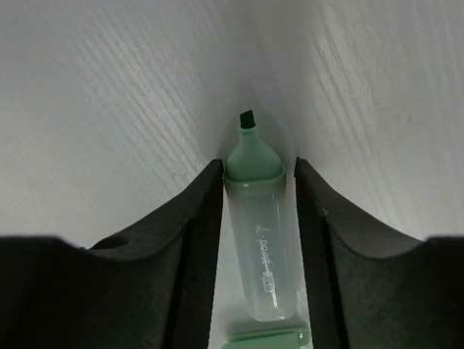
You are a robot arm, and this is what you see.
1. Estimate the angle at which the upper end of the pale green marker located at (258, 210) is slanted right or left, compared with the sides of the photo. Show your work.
Ends: upper (246, 111); lower (271, 321)
Result: left by 7°
